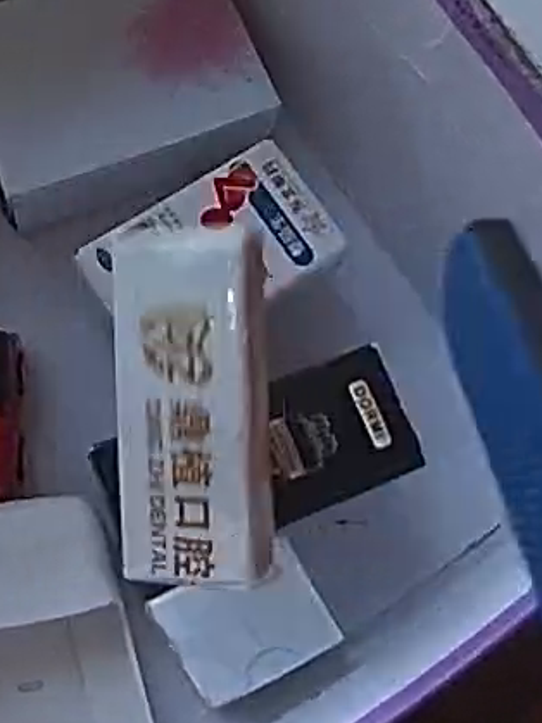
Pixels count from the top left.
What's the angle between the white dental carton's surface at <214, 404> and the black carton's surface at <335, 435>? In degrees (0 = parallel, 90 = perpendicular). 27 degrees.
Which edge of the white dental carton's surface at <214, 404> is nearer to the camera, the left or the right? The right edge.
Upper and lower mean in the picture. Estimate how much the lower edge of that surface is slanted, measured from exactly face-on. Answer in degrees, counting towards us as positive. 1
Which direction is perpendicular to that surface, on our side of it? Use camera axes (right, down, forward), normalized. x=-0.32, y=-0.05, z=-0.95
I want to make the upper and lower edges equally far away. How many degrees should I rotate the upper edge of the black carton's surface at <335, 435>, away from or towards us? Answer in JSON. {"turn": "towards", "degrees": 11}
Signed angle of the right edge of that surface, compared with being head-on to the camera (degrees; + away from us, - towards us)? 10
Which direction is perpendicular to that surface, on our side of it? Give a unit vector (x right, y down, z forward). x=0.11, y=-0.25, z=-0.96
